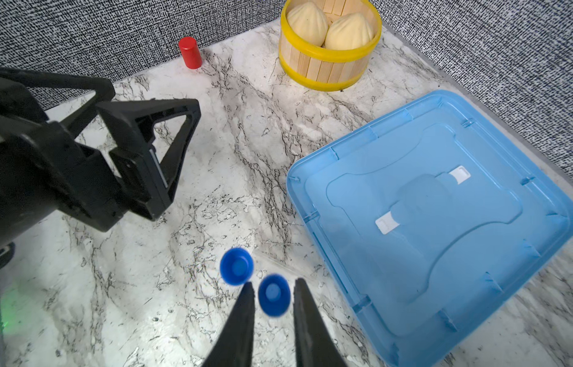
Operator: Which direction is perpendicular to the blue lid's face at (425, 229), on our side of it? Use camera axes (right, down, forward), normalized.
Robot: x=0.10, y=-0.37, z=-0.92
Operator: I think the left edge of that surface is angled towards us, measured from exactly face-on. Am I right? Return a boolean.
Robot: true
